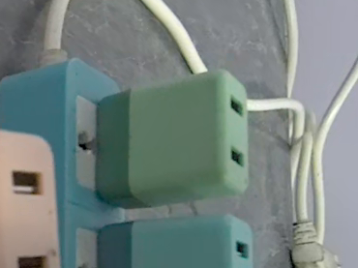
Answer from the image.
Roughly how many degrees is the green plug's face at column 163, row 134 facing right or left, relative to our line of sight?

Left by 22 deg.

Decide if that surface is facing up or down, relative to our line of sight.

Up.

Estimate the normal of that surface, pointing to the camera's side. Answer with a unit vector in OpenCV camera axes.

x=-0.35, y=-0.24, z=-0.90

